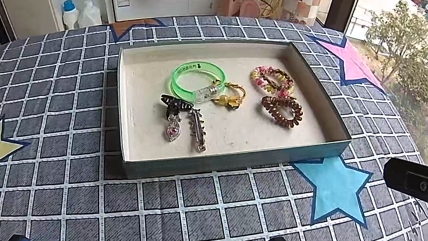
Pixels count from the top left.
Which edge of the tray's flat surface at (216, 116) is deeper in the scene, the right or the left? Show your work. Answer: Normal (right, down, forward): (0.13, -0.65, -0.75)
Result: Right.
